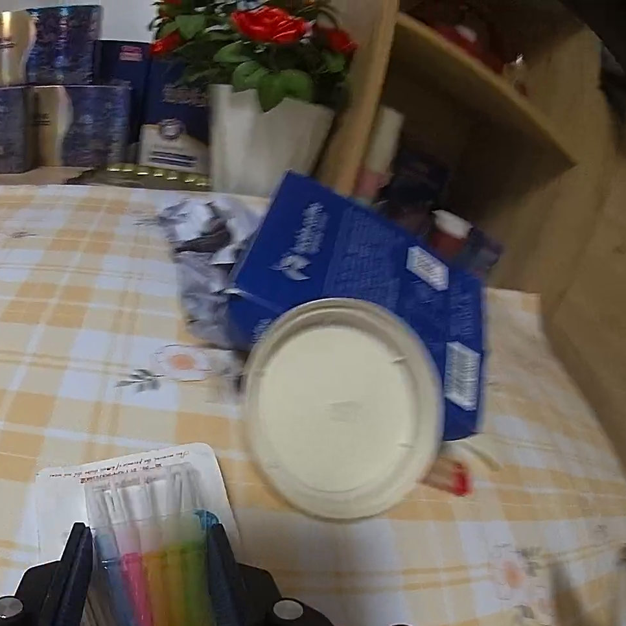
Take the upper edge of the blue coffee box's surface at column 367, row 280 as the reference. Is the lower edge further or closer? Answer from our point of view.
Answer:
Closer.
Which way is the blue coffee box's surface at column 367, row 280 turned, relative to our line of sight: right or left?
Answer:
Right.
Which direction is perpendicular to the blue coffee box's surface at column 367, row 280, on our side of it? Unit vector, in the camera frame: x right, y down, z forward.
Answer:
x=0.41, y=-0.53, z=-0.75
